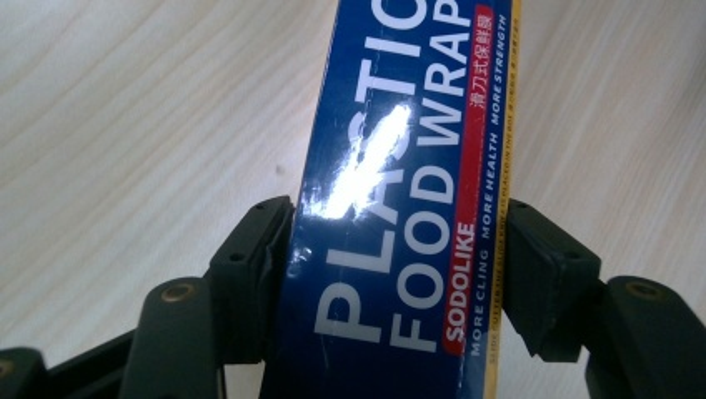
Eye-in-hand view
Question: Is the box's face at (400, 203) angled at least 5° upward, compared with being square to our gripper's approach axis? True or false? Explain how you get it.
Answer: Normal (right, down, forward): [0.03, -0.19, -0.98]
Fingers: [0.00, -0.30, 0.95]
Result: true

